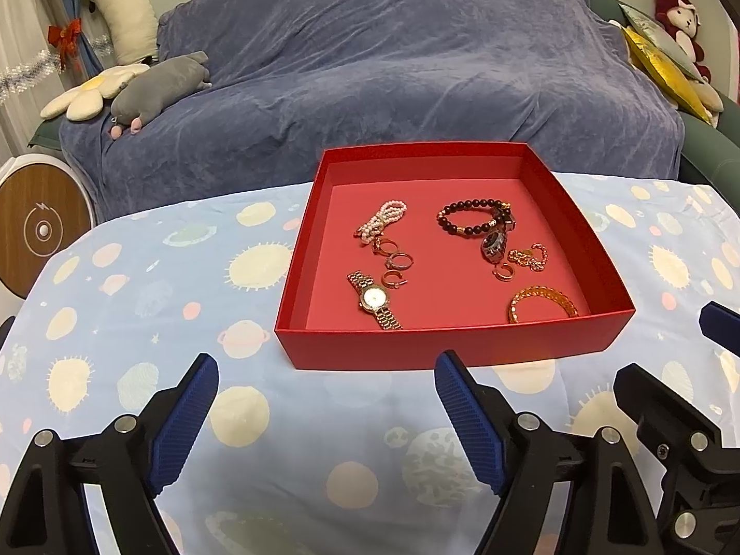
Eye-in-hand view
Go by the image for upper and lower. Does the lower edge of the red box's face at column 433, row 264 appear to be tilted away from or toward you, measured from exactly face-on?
Toward.
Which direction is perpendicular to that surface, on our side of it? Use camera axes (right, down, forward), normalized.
[-0.08, -0.67, -0.74]
